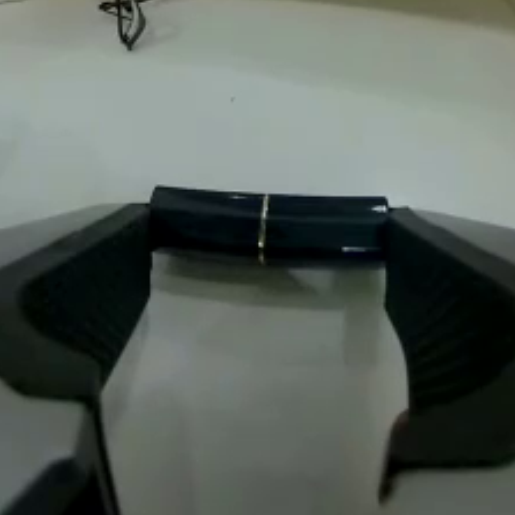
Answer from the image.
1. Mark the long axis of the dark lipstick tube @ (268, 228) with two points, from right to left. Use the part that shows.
(390, 229) and (147, 217)
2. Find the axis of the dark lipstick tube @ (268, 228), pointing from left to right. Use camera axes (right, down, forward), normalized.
x=0.99, y=0.06, z=-0.09
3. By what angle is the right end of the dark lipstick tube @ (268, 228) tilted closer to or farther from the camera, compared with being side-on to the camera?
4 degrees closer
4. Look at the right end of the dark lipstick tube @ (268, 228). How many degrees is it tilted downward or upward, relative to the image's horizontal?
3 degrees down
